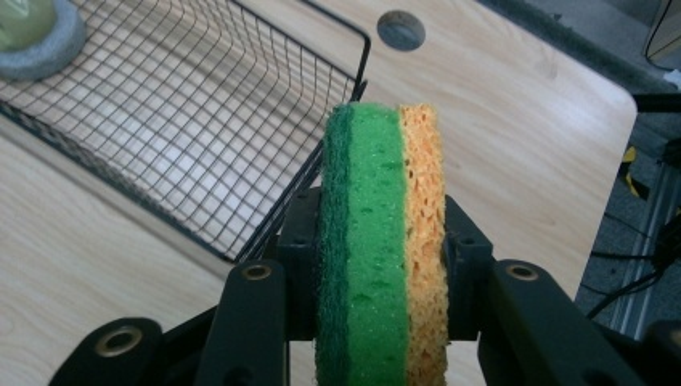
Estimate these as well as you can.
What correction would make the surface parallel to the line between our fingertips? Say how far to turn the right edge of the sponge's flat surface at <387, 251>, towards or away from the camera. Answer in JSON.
{"turn": "towards", "degrees": 5}
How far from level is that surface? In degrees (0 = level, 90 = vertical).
3 degrees
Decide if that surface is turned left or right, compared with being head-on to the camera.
right
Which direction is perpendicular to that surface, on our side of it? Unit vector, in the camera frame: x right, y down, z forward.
[0.09, -0.27, -0.96]
